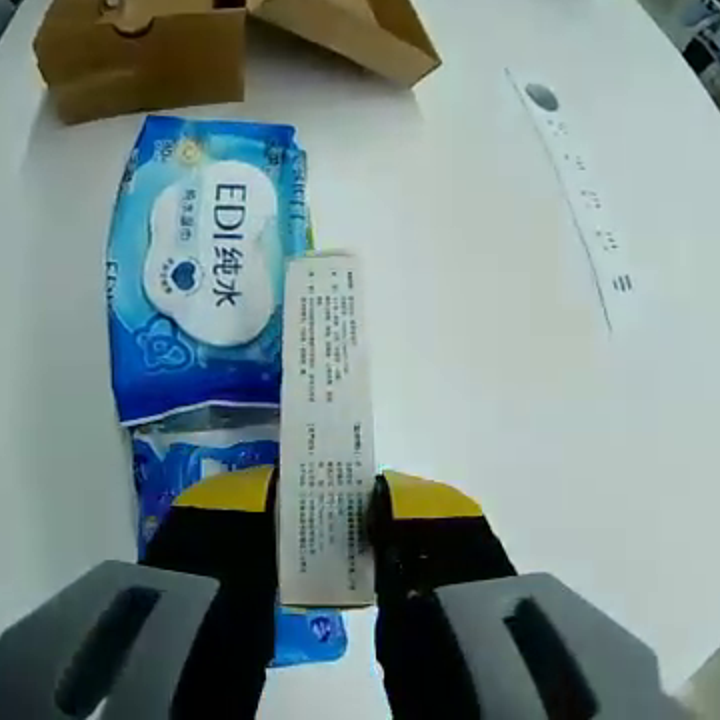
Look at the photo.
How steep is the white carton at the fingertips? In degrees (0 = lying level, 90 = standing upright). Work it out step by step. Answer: Ends: upper 329,252; lower 320,607
Axis, lower to upper (right, down, forward): x=-0.02, y=-0.89, z=0.46
Up: x=0.22, y=-0.18, z=-0.96
Result: 17°
